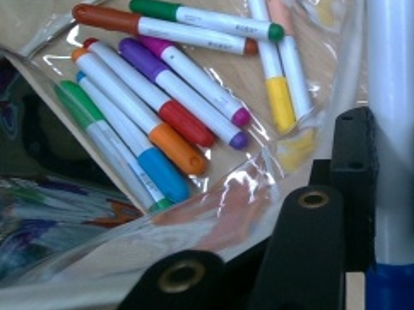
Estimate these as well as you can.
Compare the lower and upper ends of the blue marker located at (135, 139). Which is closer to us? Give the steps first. Ends: lower (185, 199); upper (78, 73)
Axis, upper to lower (right, down, forward): x=0.60, y=0.72, z=-0.34
Result: Lower.
